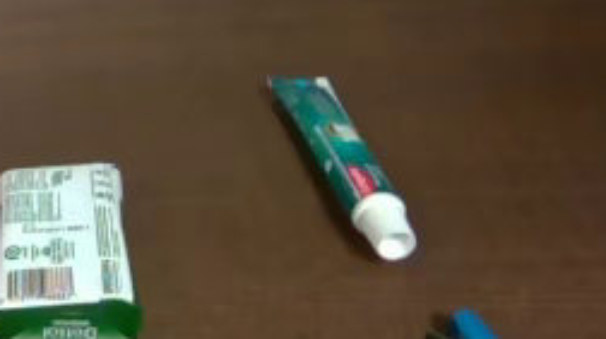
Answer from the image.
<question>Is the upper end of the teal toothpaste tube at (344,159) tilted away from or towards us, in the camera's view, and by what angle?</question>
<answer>51 degrees away from us</answer>
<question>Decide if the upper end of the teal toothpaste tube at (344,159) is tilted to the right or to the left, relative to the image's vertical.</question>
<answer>to the left</answer>
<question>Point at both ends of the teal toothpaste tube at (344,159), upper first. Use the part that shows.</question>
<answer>(286,68) and (405,255)</answer>
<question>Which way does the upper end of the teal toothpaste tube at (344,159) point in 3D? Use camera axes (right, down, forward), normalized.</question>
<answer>[-0.28, -0.57, 0.77]</answer>
